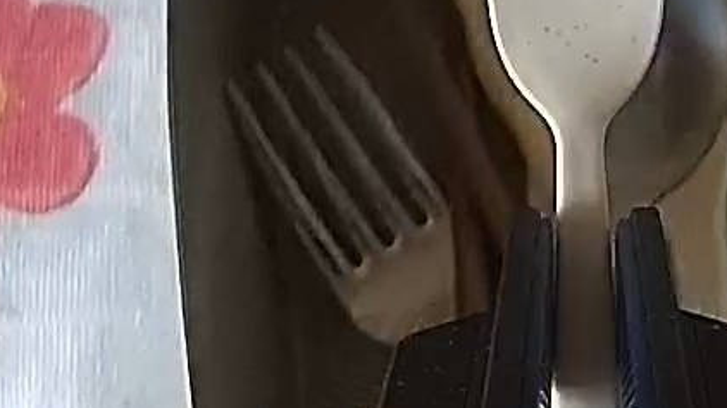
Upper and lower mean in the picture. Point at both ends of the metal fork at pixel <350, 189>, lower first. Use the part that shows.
<422, 330> and <283, 46>
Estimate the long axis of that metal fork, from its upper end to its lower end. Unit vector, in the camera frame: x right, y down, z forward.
[0.44, 0.90, -0.05]
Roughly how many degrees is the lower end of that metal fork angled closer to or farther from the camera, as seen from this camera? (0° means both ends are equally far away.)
Closer by 4 degrees
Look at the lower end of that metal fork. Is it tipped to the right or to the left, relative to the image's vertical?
Right
